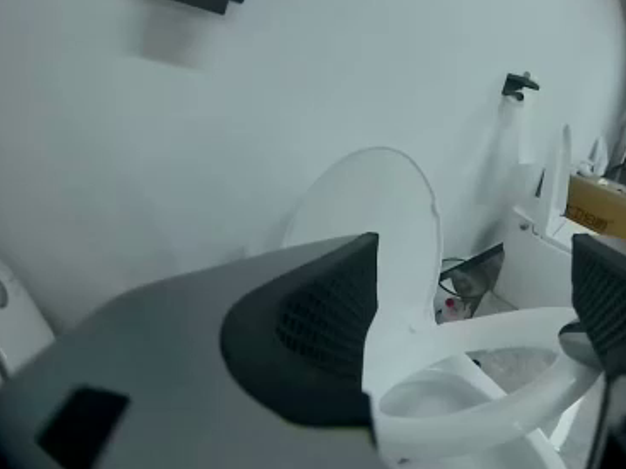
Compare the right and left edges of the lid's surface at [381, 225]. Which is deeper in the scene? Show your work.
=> Normal (right, down, forward): x=0.34, y=0.38, z=-0.86
Result: right
